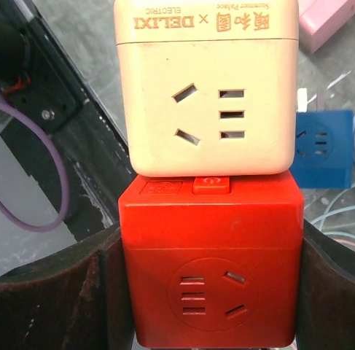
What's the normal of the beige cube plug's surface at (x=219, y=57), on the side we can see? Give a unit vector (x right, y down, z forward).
[-0.16, 0.27, -0.95]
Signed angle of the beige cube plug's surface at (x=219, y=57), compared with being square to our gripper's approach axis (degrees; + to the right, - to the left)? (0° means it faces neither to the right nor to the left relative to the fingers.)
0
